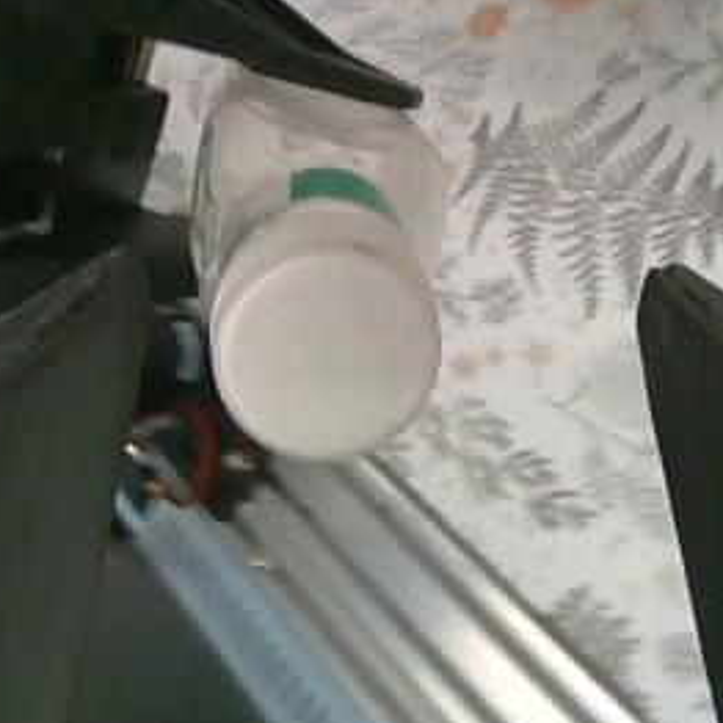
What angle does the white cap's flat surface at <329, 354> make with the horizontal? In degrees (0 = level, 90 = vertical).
51 degrees
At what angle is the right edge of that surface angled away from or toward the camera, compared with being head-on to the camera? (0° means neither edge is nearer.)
1 degree away
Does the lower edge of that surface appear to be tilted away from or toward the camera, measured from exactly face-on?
away
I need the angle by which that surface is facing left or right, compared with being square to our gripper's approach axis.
6 degrees right
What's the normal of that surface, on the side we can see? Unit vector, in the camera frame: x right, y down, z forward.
x=0.04, y=0.36, z=-0.93
